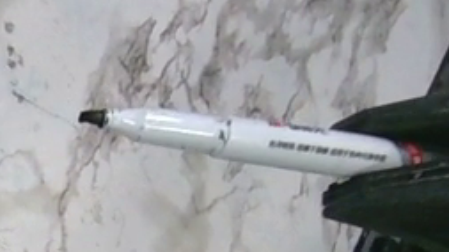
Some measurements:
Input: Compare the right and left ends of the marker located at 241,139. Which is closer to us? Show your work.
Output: Ends: right 428,167; left 78,115
Axis, left to right (right, down, forward): x=0.87, y=0.19, z=0.46
Result: Left
